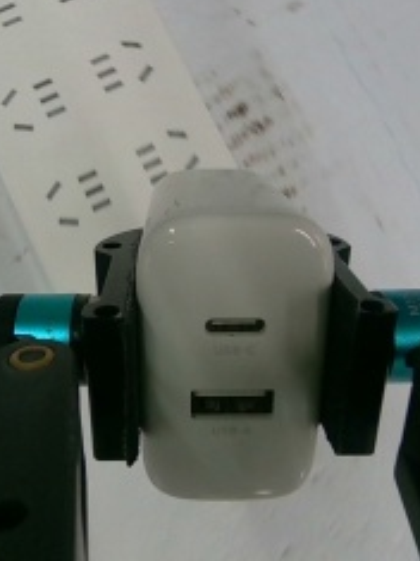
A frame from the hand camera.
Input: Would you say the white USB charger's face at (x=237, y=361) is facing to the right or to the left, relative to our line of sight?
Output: To the right
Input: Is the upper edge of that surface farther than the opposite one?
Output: No
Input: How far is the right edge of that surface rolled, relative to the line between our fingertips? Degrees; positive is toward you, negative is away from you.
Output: 0
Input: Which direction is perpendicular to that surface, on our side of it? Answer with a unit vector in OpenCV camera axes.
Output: (0.09, 0.26, -0.96)
